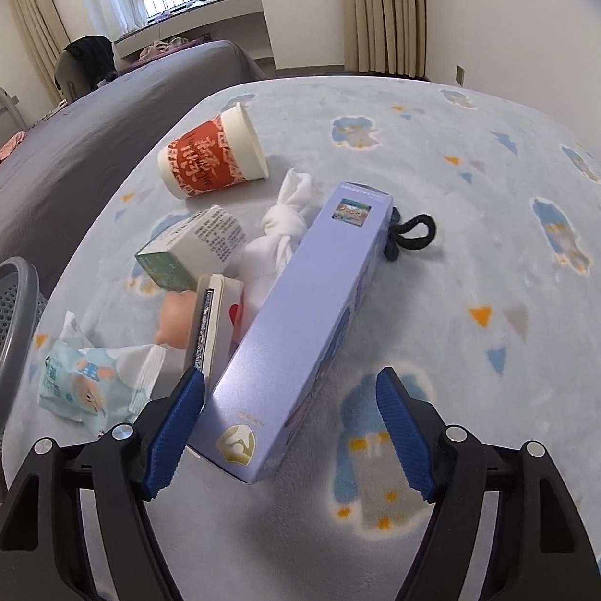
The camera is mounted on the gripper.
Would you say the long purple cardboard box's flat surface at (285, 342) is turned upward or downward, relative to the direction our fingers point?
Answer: Up
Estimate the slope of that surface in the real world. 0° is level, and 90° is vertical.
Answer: 2 degrees
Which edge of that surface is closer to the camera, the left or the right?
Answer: Right
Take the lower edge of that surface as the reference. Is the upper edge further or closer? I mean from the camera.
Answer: Further
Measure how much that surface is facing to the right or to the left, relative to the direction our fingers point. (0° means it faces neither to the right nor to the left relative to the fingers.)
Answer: 12 degrees left
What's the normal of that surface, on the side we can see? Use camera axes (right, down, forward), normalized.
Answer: x=-0.12, y=-0.49, z=-0.86
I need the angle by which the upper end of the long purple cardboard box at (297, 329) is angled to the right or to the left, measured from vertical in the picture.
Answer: 28 degrees right
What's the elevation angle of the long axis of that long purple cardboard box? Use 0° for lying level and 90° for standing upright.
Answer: 2 degrees
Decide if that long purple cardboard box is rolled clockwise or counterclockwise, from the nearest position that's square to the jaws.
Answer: CW
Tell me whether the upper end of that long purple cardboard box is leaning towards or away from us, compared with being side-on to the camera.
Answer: Away
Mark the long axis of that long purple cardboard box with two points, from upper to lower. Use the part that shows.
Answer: (372, 185) and (220, 470)
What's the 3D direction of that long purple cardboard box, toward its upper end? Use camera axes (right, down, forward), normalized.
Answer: x=0.44, y=-0.81, z=0.39
